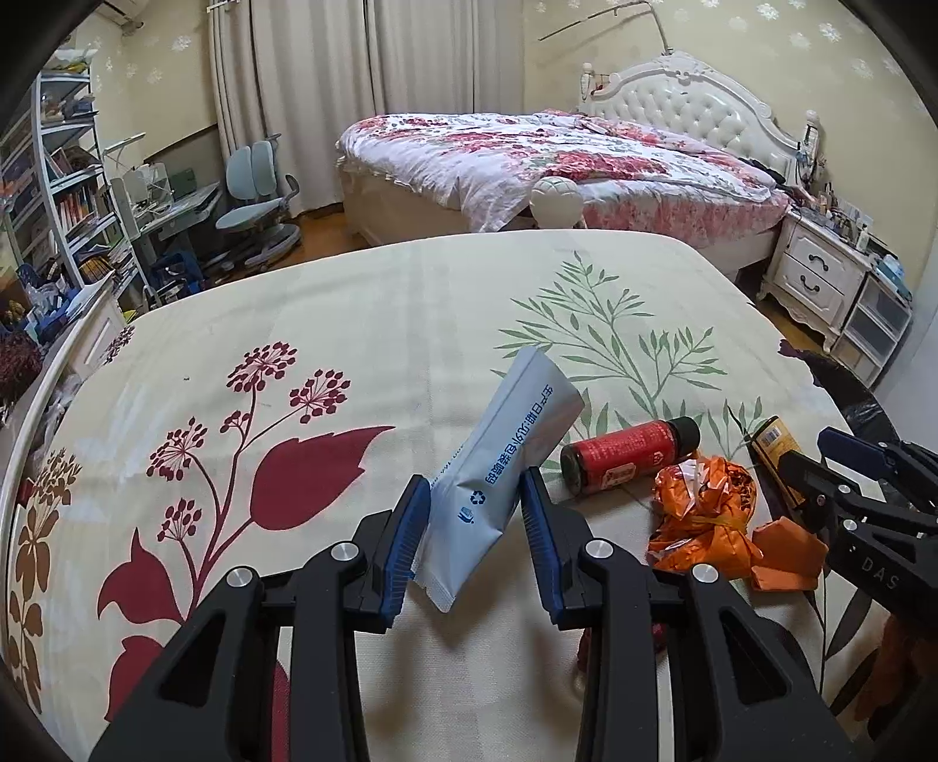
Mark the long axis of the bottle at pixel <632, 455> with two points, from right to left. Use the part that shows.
<699, 432> and <562, 475>
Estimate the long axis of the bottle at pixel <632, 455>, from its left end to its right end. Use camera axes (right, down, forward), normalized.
x=0.97, y=-0.18, z=0.14
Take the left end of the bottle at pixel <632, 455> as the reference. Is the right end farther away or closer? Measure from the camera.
Farther away.
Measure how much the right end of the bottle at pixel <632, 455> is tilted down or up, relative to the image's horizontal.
Up by 18°.
